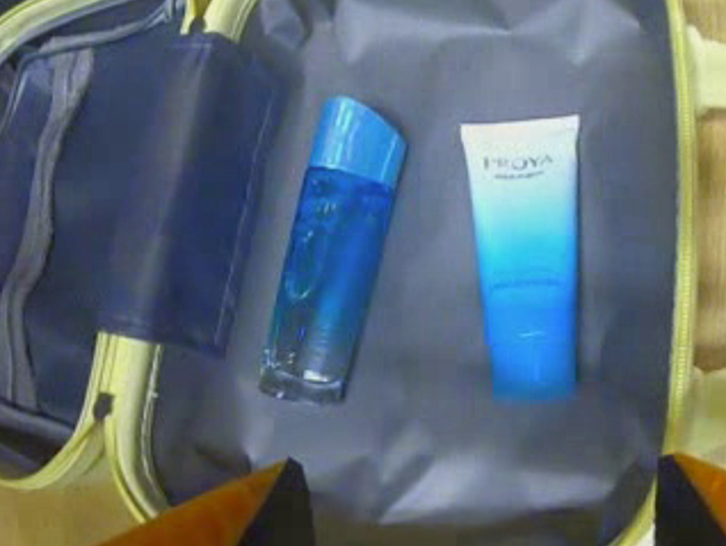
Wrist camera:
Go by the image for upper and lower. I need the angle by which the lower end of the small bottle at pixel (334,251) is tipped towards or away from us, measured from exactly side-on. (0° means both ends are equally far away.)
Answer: Towards by 7 degrees.
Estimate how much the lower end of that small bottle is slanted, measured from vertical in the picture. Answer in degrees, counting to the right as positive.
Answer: -14
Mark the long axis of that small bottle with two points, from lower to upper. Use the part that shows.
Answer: (299,401) and (373,102)
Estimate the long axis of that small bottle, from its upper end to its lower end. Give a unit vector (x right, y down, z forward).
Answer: x=-0.21, y=0.97, z=-0.10
